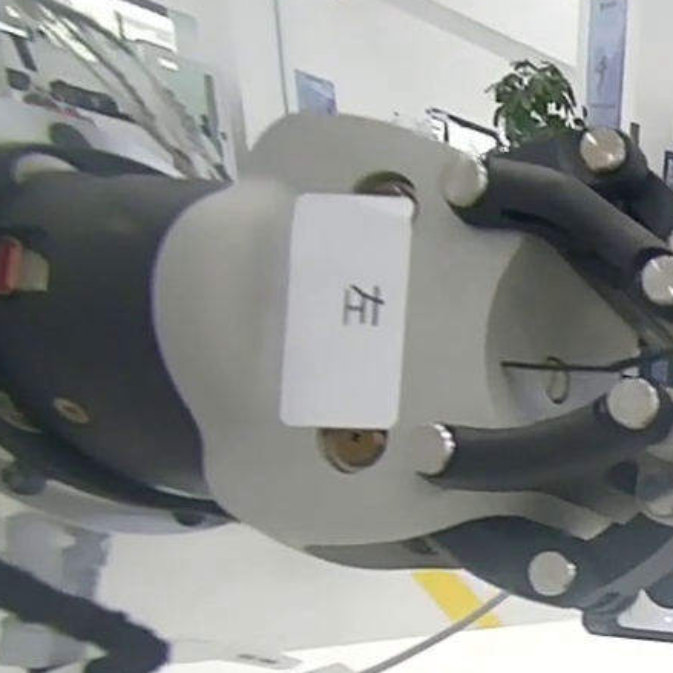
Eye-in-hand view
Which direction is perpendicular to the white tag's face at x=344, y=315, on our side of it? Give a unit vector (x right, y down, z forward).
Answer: [-0.64, -0.32, -0.70]
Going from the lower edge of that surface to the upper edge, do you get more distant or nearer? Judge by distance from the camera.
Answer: More distant
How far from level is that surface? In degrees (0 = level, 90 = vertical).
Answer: 67°
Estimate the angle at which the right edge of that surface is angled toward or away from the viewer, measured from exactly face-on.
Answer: 42° toward the viewer
